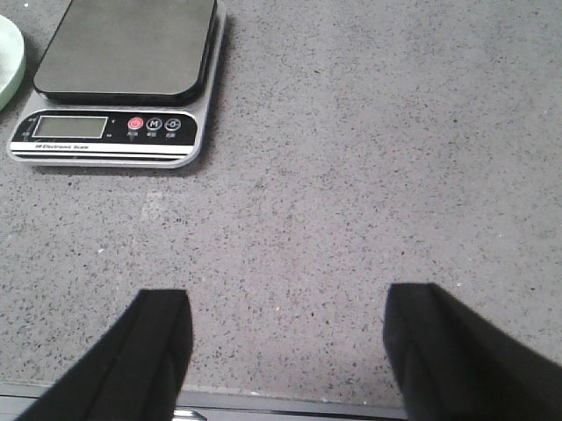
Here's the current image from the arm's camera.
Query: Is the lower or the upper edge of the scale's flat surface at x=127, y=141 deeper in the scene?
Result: Upper.
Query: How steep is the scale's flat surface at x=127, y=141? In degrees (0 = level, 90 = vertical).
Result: 7°.
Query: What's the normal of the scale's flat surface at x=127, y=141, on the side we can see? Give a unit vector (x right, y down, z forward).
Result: x=-0.04, y=-0.41, z=-0.91
